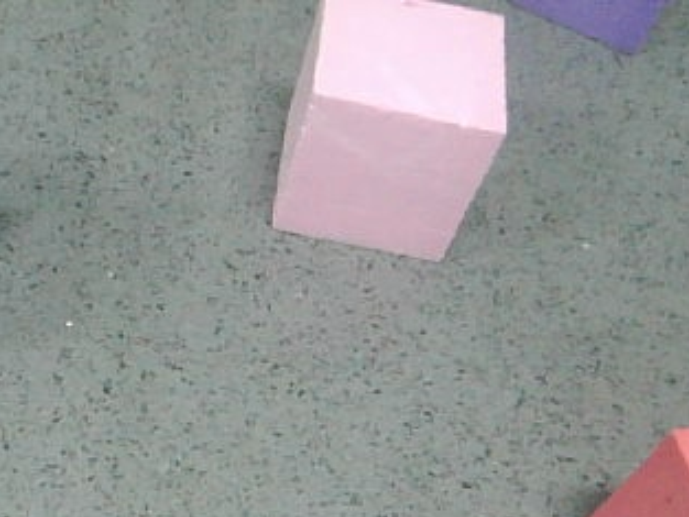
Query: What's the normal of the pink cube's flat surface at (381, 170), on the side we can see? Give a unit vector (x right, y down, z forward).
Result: (-0.07, 0.71, -0.70)
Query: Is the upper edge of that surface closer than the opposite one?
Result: Yes
